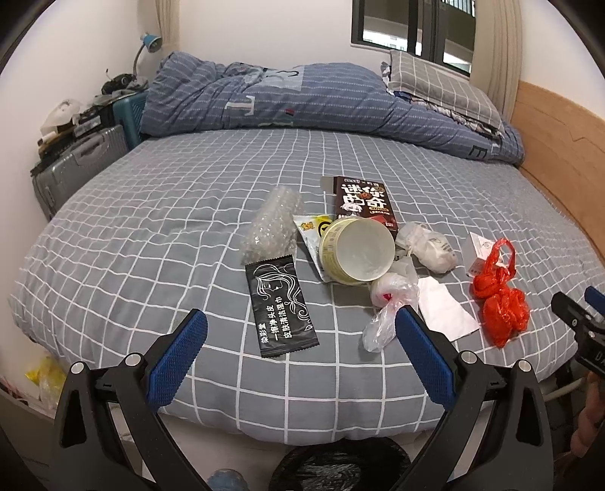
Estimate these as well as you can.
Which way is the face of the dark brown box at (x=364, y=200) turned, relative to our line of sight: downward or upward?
Up

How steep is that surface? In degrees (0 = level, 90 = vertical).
1°

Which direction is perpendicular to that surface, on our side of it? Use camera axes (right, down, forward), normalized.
[0.04, -0.75, -0.66]

